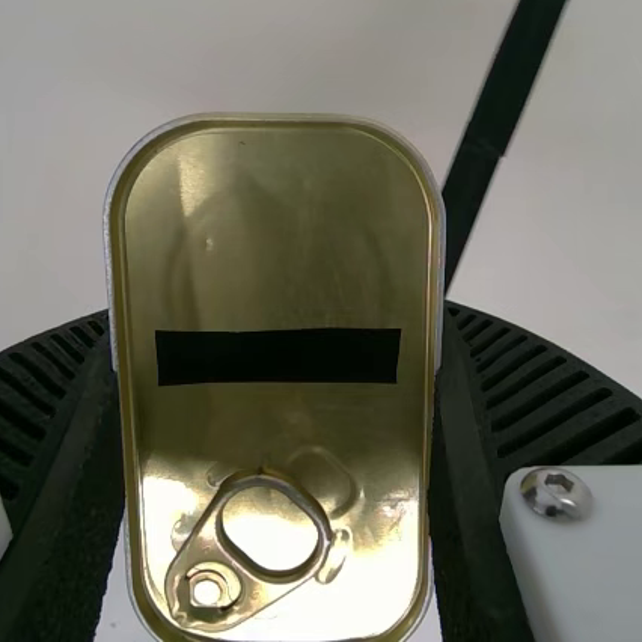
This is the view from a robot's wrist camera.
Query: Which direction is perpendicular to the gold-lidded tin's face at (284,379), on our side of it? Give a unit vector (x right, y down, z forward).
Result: [0.02, 0.12, -0.99]
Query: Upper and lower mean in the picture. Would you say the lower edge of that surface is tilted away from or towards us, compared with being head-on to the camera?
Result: away from us
